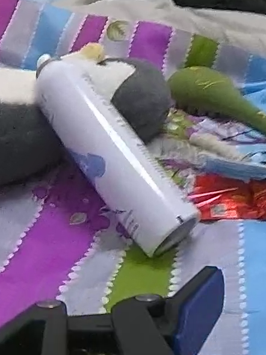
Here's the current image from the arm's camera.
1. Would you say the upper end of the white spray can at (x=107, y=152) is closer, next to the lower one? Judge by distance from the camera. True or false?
false
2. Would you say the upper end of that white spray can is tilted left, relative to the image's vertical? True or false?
true
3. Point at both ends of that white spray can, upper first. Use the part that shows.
(x=42, y=56) and (x=178, y=243)
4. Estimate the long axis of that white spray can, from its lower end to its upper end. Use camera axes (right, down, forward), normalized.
[-0.58, -0.73, 0.36]
